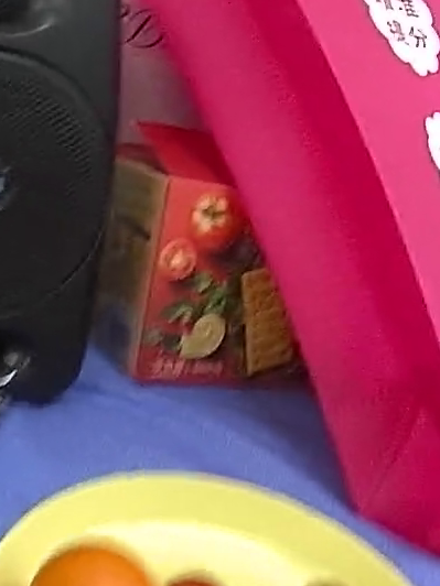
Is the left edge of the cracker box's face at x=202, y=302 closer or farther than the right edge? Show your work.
Normal (right, down, forward): x=0.44, y=0.33, z=-0.83
Result: Closer.

